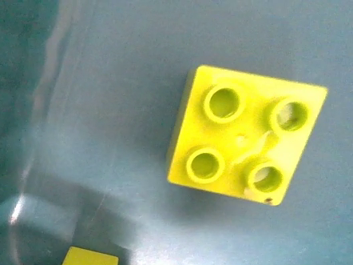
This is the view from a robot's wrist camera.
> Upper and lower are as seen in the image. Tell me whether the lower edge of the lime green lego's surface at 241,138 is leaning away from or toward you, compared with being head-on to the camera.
away
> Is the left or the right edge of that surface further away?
right
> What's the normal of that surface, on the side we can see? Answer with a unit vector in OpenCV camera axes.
[0.08, 0.13, -0.99]
